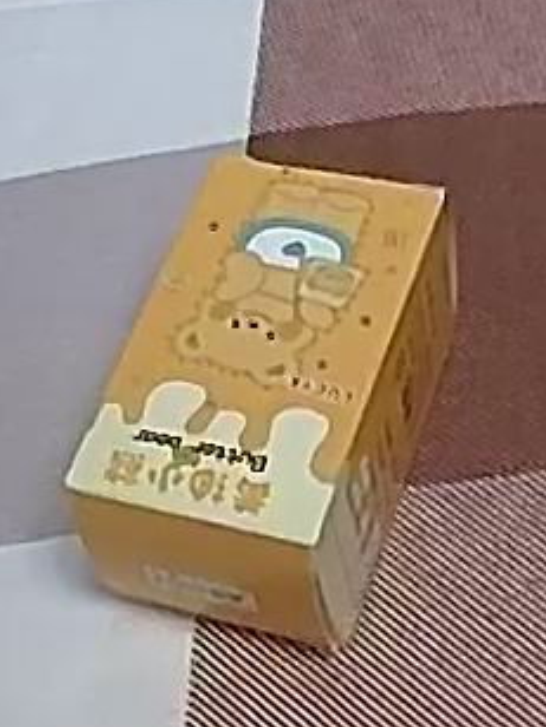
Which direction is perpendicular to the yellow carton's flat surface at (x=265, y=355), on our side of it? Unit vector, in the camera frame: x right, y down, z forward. [-0.12, -0.56, -0.82]
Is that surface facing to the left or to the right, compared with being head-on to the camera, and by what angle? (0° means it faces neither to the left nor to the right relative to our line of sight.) 8 deg left
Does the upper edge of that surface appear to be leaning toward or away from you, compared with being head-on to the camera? away
